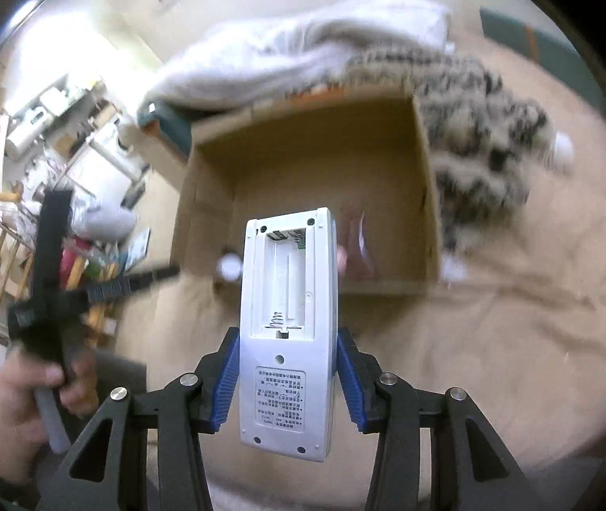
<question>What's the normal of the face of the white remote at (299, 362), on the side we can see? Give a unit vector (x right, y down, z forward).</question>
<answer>x=-0.31, y=-0.32, z=-0.90</answer>
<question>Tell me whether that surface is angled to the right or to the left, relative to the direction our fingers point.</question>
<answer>left</answer>
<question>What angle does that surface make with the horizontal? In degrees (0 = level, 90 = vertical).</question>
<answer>11°</answer>
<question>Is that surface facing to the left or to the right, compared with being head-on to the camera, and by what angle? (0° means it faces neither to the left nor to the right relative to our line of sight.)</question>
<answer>left by 19°</answer>
